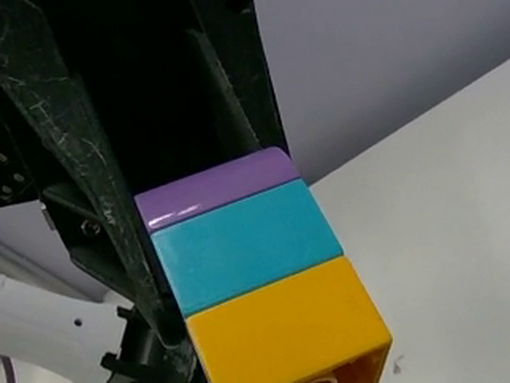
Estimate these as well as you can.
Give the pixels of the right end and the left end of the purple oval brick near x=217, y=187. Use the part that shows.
x=292, y=159 and x=142, y=215
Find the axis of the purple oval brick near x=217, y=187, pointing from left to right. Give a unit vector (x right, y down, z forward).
(0.92, -0.35, 0.16)
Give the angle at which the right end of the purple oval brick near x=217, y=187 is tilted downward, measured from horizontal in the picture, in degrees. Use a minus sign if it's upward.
-20
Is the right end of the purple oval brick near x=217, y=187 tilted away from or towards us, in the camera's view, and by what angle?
away by 6°
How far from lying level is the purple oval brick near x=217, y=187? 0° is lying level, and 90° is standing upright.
28°
